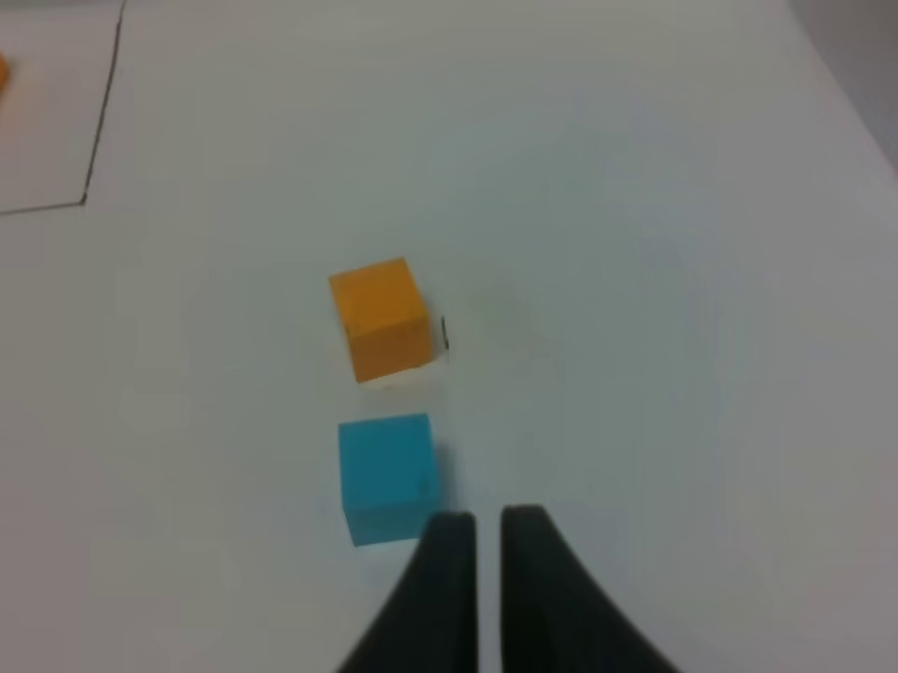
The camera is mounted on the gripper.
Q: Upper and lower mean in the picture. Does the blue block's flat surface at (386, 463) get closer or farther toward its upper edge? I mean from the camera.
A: farther
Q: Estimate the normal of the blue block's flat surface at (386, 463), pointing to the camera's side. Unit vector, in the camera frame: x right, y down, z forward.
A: x=-0.03, y=-0.57, z=-0.82
